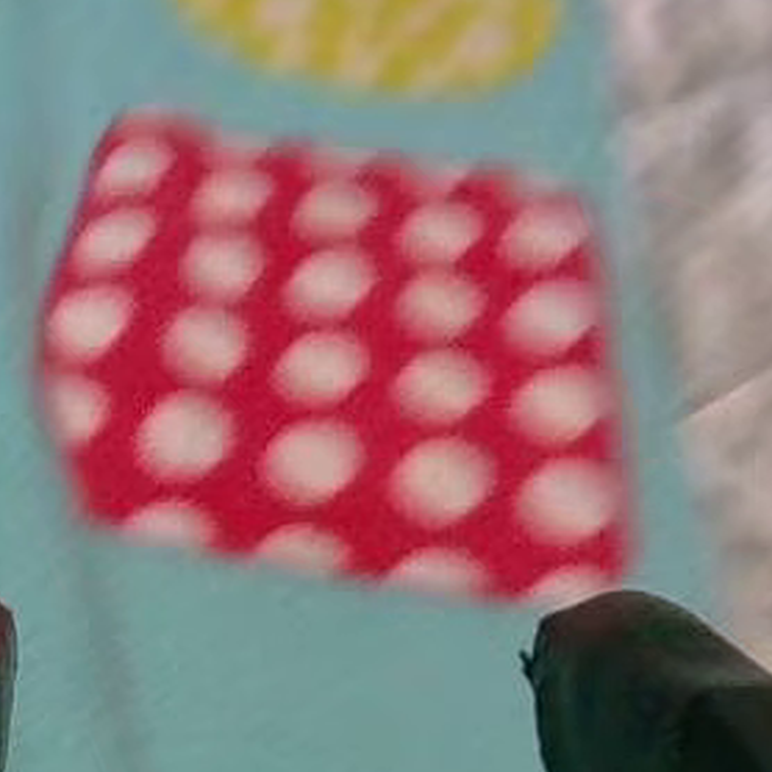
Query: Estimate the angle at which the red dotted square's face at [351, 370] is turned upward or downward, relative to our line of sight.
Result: 48 degrees upward
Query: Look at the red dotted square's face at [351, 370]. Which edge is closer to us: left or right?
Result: The left edge
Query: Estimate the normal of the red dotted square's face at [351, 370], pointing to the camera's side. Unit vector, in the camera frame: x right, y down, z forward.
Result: x=0.27, y=-0.71, z=-0.65
